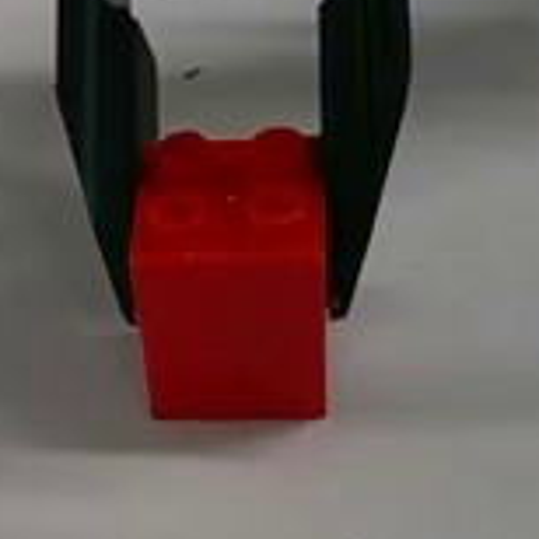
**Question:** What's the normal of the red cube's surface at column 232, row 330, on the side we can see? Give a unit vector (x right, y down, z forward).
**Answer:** x=0.00, y=0.55, z=-0.84

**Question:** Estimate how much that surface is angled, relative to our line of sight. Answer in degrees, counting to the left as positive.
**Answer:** 1

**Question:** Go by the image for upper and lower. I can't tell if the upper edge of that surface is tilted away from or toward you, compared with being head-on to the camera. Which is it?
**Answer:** toward

